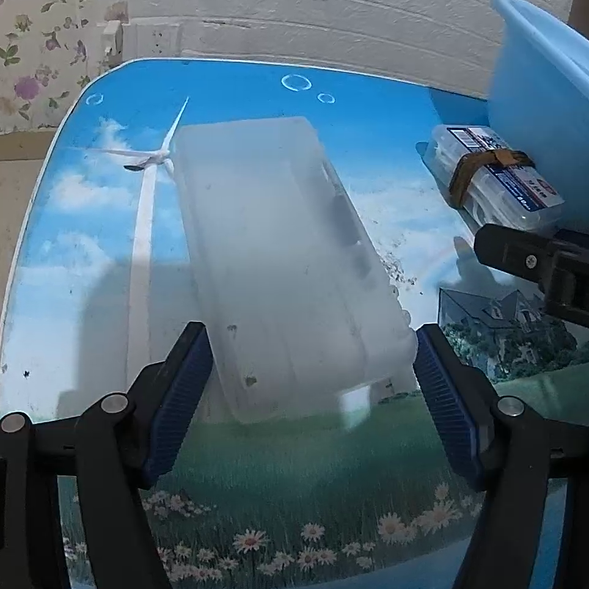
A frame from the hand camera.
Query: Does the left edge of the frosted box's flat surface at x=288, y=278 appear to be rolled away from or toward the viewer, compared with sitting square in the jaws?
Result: toward
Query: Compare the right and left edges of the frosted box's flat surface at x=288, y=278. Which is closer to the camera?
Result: left
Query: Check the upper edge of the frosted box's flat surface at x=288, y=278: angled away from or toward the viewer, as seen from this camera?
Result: away
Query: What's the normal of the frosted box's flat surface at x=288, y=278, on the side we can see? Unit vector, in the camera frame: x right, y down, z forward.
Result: x=0.16, y=-0.41, z=-0.90
